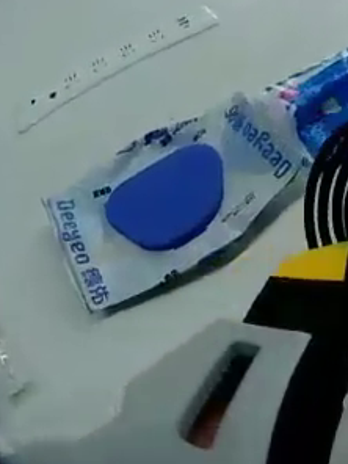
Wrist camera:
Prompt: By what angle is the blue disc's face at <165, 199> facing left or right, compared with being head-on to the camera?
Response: 22 degrees left

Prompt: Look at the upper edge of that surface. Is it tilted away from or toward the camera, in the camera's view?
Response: away

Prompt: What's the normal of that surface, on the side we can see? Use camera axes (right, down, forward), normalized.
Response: (-0.33, -0.36, -0.87)

